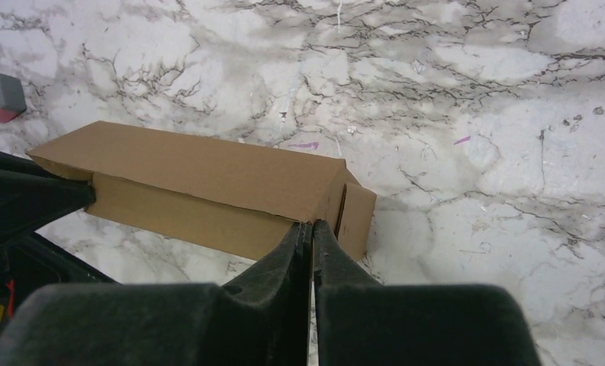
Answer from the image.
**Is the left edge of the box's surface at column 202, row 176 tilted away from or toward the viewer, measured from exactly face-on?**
away

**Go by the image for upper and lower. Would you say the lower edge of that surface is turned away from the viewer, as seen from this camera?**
no

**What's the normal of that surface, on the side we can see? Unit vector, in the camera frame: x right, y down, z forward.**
(-0.13, -0.74, -0.66)

